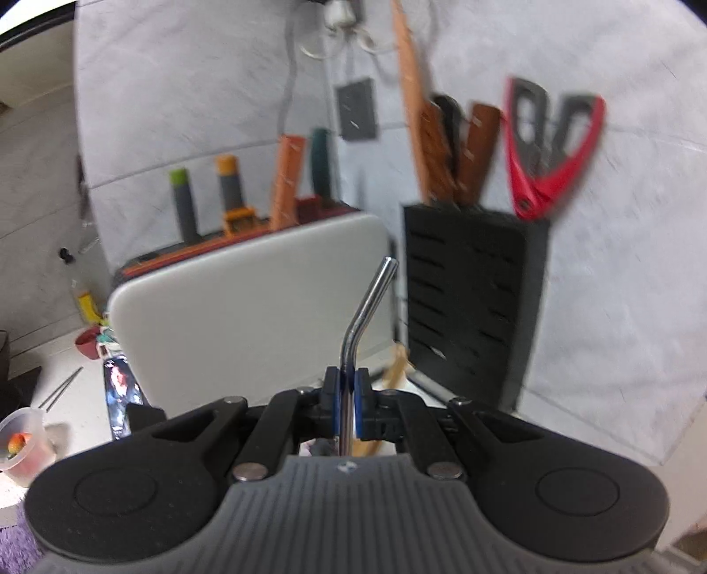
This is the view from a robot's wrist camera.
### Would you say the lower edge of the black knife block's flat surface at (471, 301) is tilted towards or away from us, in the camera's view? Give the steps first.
Normal (right, down, forward): x=-0.81, y=0.30, z=-0.50
Result: Away from us.

